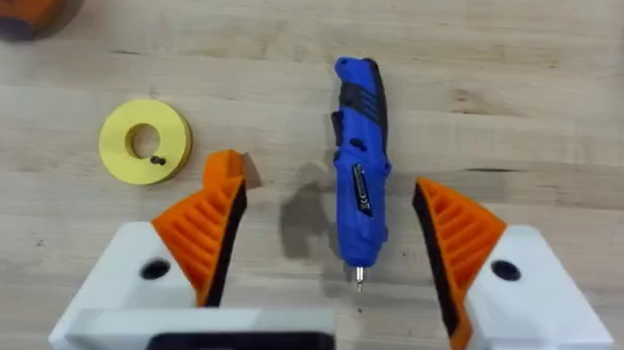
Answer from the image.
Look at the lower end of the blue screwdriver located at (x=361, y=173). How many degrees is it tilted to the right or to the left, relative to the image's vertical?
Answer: 0°
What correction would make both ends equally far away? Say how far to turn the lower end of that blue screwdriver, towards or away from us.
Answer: Turn it 7° away from us
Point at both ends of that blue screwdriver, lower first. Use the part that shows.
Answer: (x=360, y=291) and (x=362, y=56)
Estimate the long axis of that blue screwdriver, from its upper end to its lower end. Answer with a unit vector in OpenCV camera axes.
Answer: (-0.03, 0.99, -0.11)
